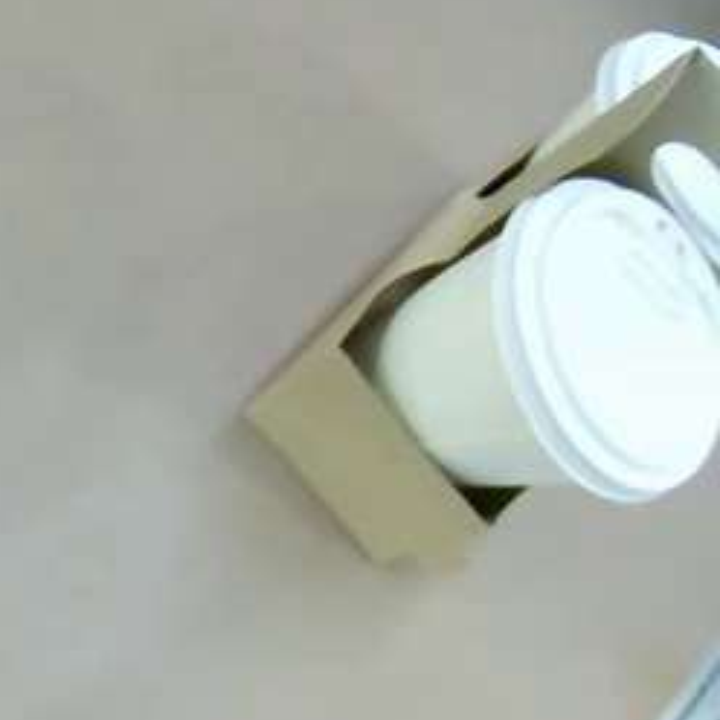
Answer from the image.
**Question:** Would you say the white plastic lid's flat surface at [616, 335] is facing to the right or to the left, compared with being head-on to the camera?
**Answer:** To the right

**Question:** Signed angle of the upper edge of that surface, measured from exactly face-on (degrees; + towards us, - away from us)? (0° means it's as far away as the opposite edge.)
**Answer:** -14

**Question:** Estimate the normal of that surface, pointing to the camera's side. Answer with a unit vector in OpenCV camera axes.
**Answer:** (0.45, -0.17, -0.88)

